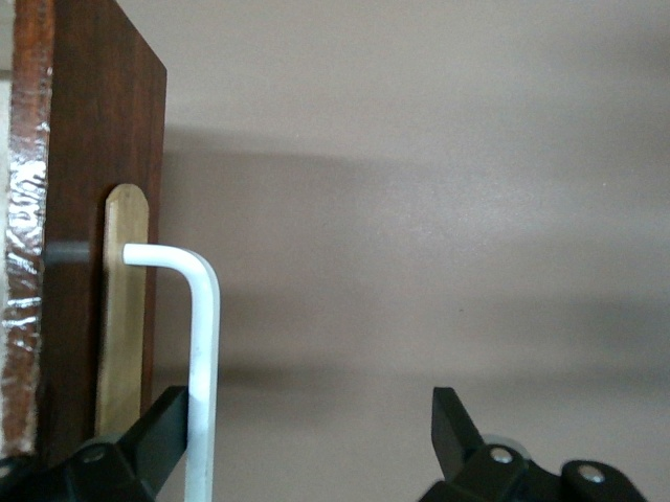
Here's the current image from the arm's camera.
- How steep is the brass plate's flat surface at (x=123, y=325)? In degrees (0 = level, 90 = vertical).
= 79°
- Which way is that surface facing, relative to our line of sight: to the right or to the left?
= right
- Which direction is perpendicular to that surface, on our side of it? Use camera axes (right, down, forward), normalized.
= [0.98, 0.02, -0.20]
